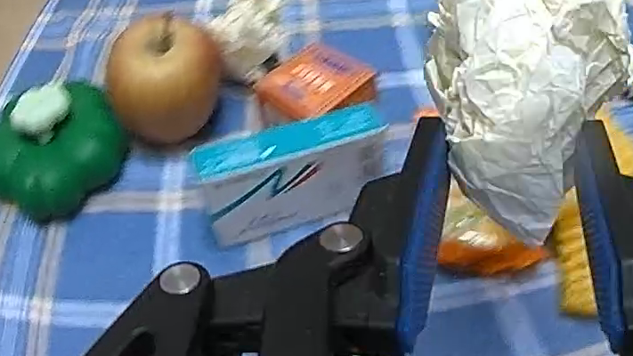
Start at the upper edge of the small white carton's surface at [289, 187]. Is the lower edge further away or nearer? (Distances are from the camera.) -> Further away.
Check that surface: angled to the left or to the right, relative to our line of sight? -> Right.
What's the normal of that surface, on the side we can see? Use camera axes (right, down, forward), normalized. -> (0.33, 0.68, -0.66)
